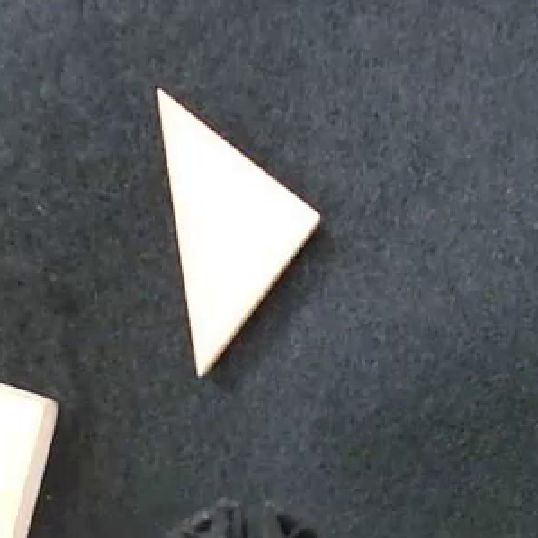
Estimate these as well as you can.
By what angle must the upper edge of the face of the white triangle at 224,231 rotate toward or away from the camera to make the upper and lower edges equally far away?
Turn it 6° toward the camera.
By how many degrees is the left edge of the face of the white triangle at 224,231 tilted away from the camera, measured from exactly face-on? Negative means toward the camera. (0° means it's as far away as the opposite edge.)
7
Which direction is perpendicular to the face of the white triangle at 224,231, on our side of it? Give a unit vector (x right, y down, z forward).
[-0.08, -0.06, -1.00]
